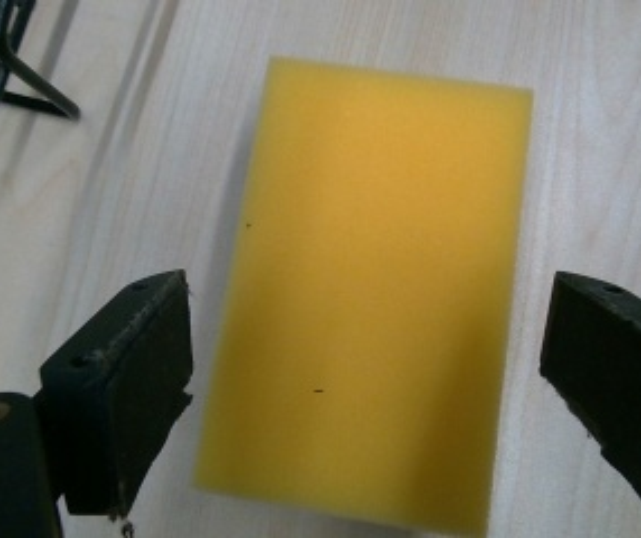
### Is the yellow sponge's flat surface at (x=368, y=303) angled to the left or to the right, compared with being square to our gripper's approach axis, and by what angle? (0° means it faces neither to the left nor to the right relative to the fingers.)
To the left by 2 degrees

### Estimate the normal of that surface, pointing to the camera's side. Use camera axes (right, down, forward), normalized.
(-0.04, -0.14, -0.99)

